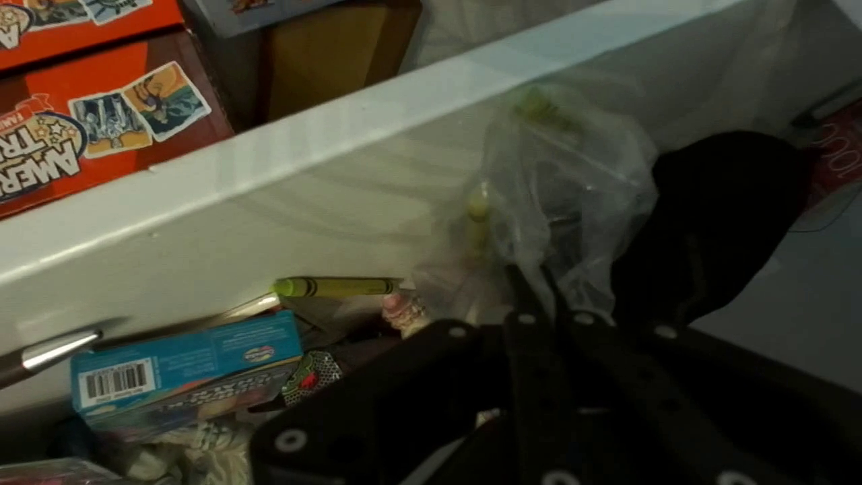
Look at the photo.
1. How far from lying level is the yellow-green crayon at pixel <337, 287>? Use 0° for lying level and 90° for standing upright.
0 deg
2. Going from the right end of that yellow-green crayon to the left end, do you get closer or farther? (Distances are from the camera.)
Closer
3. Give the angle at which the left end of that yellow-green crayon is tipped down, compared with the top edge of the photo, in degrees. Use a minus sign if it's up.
0
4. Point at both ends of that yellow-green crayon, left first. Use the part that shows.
<272, 287> and <399, 286>
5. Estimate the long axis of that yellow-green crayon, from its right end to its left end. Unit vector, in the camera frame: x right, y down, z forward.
x=-0.57, y=-0.07, z=-0.82
